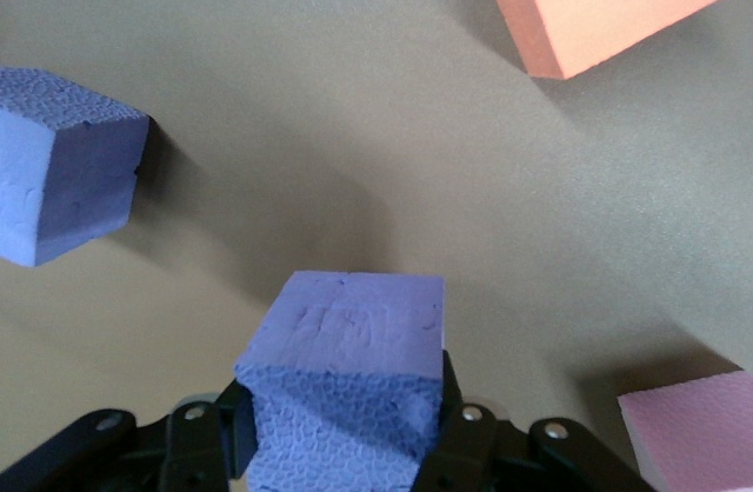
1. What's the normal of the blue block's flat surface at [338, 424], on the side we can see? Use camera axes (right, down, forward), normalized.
(-0.15, 0.33, -0.93)
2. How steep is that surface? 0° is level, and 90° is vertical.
3°
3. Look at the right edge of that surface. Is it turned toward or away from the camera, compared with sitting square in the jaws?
toward
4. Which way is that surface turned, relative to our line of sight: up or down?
down
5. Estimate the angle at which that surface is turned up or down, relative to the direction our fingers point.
10° down
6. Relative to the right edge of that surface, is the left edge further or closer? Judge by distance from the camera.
further
